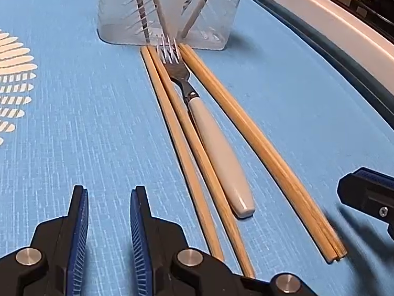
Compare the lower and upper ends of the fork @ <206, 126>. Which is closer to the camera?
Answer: The lower end.
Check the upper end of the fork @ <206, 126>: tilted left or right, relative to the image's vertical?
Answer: Left.
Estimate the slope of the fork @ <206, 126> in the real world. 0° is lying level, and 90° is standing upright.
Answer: 3°.
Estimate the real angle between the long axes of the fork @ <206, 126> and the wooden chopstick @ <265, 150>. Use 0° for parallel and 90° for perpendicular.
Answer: 10°.
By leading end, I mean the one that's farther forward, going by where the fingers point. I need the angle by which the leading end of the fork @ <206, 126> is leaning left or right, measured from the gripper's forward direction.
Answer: 6° left.
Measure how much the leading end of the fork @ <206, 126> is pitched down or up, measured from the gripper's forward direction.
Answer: 21° up.
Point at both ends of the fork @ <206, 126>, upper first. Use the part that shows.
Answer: <158, 38> and <248, 216>
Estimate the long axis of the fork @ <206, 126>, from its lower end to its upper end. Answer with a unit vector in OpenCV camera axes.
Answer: (-0.30, -0.67, 0.68)
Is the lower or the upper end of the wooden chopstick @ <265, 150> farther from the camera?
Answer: The upper end.
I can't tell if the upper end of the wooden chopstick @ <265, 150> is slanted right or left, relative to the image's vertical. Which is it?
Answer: Left.
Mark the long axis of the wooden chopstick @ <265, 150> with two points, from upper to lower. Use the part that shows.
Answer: <179, 46> and <340, 259>
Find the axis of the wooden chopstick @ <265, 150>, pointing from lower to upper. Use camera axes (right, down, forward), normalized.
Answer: (-0.43, -0.69, 0.58)
